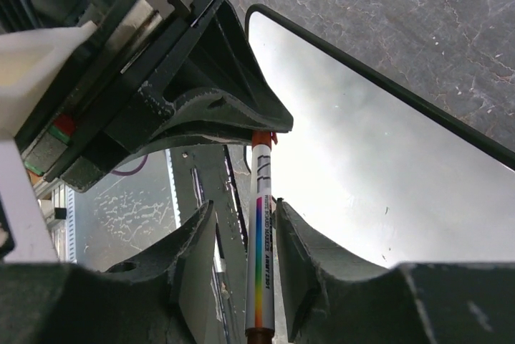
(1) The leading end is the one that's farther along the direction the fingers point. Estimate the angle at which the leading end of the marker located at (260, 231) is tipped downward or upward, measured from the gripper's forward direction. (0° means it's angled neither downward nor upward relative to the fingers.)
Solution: 4° down.
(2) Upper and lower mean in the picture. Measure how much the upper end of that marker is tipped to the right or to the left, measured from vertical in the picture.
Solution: 1° right.
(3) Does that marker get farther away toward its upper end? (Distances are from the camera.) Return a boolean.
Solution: True
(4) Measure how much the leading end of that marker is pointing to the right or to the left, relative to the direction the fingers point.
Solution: 2° right.
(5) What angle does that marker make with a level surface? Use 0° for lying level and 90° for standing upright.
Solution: 27°.
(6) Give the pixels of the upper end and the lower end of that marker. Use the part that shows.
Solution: (262, 131) and (258, 343)
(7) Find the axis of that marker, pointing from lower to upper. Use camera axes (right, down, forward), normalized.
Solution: [0.02, -0.73, 0.69]
